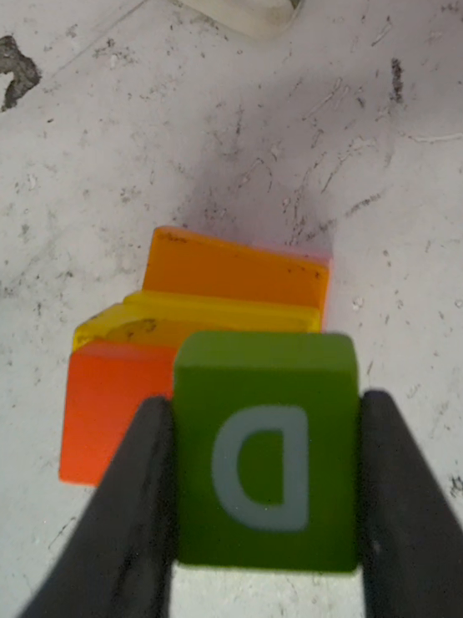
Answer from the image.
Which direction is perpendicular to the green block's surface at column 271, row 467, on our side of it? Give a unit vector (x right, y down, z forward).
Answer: [-0.15, 0.29, -0.94]
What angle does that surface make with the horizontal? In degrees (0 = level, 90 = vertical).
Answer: 5°
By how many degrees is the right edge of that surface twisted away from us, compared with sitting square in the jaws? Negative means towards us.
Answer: -7
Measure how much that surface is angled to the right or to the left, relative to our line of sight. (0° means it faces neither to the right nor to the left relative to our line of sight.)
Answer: To the left by 6°
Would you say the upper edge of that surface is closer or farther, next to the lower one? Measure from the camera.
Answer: Closer
